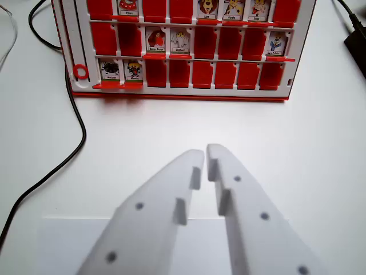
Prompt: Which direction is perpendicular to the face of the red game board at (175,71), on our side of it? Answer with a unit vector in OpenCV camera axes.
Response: [0.03, 0.51, -0.86]

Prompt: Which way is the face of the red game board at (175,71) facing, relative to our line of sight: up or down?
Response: down

